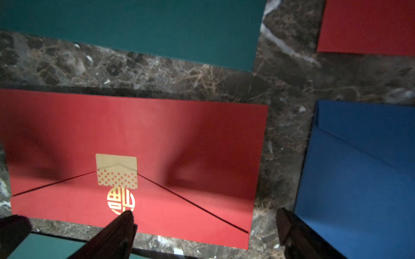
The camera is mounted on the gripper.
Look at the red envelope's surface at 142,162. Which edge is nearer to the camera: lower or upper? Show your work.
Normal (right, down, forward): (-0.10, 0.17, -0.98)
Result: upper
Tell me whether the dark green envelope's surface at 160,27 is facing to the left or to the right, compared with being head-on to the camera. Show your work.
Normal (right, down, forward): (-0.10, 0.16, -0.98)
Result: left
